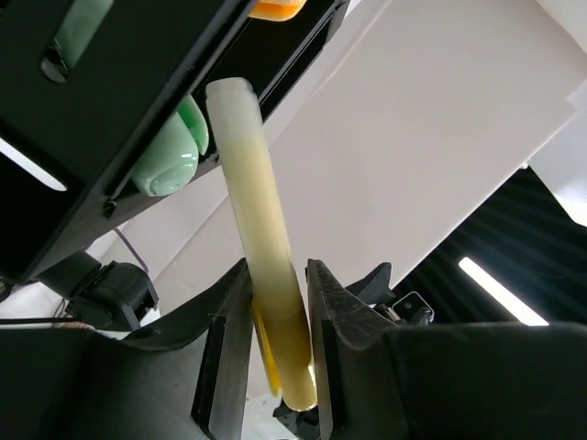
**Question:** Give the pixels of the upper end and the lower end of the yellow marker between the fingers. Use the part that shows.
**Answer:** (223, 79) and (307, 409)

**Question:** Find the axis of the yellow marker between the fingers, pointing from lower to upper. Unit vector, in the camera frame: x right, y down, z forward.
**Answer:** (-0.23, -0.96, -0.16)

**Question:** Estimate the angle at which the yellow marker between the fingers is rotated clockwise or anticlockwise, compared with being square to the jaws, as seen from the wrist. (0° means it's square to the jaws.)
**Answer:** 16 degrees anticlockwise

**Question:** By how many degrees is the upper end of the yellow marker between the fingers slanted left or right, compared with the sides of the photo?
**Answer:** 14 degrees left

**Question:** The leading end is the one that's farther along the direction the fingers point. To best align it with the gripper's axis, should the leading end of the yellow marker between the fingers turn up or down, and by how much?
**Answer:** Turn it 49 degrees down

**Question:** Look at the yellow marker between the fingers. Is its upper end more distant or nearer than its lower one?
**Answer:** Nearer

